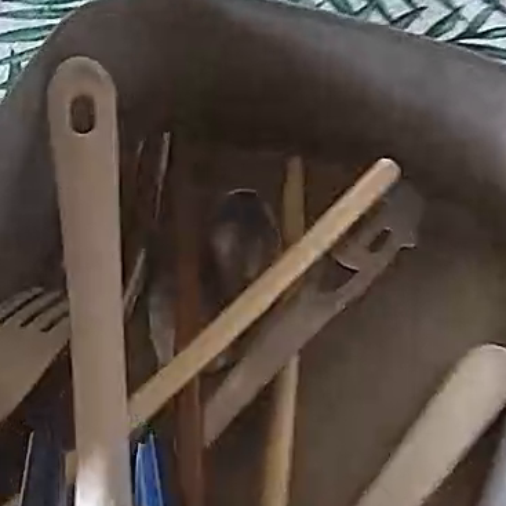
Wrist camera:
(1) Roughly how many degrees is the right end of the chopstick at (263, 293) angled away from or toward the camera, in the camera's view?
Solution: 18 deg away from the camera
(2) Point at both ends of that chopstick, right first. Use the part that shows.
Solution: (395, 162) and (127, 421)
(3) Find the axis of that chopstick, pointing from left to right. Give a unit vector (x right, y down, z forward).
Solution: [0.69, -0.65, 0.32]
